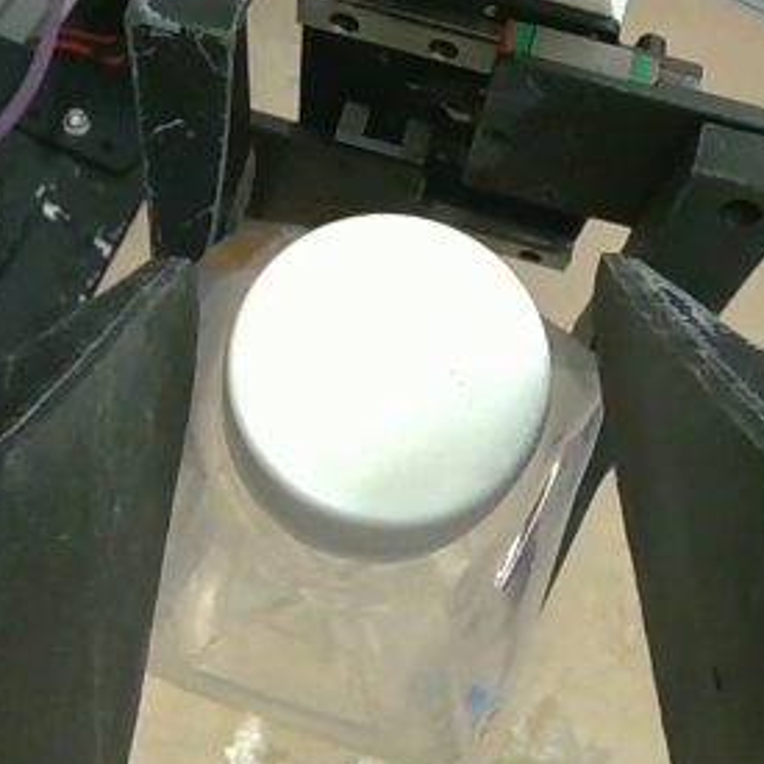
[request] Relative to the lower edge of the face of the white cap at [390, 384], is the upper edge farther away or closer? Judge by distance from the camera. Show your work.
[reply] Normal (right, down, forward): [0.10, -0.23, -0.97]
Result: Farther away.
